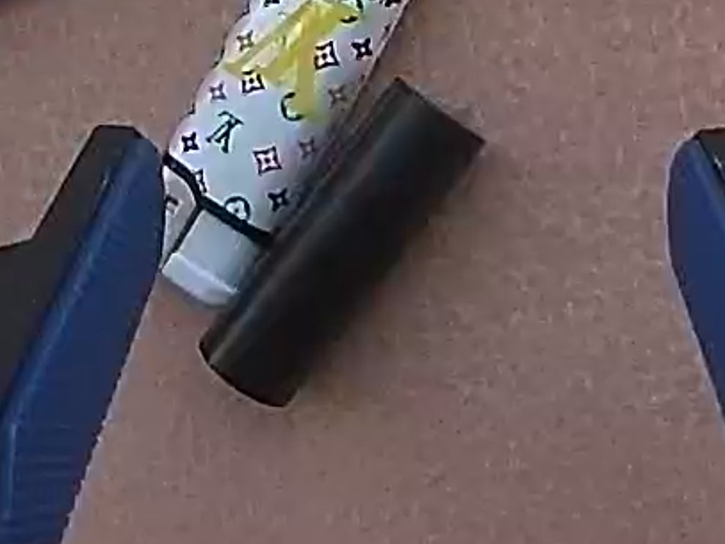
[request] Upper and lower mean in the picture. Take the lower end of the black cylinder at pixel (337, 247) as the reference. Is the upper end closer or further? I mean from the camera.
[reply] closer
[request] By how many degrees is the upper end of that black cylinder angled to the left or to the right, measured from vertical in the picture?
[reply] 35 degrees right
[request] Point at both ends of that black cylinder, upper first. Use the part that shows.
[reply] (435, 104) and (237, 389)
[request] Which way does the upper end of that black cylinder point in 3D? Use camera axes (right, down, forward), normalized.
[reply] x=0.55, y=-0.80, z=-0.22
